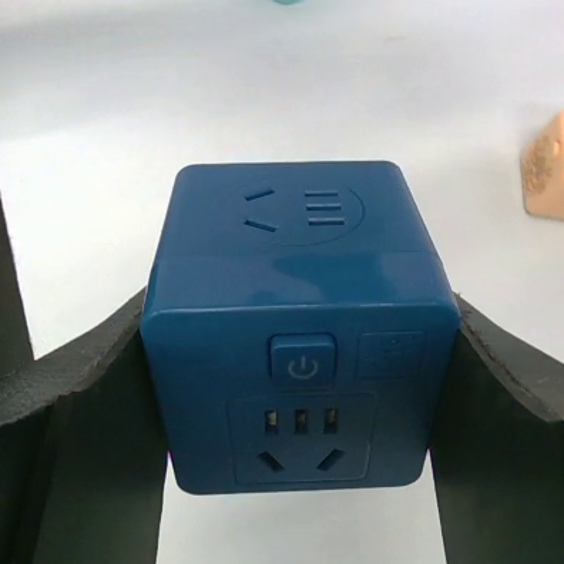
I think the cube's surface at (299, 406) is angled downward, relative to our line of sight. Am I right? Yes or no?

yes

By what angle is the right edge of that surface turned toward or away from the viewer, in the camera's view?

away from the viewer by 5°

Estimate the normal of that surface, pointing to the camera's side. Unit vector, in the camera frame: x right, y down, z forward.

x=0.04, y=0.55, z=-0.83

